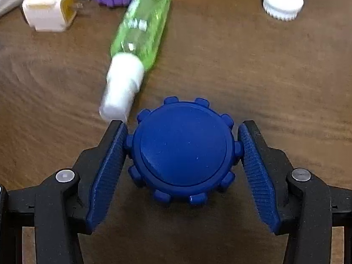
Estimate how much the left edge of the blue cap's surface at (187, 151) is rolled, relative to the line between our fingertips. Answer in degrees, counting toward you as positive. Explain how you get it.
Normal (right, down, forward): x=-0.01, y=-0.38, z=-0.92
Line between the fingertips: x=1.00, y=0.01, z=-0.02
Result: 1
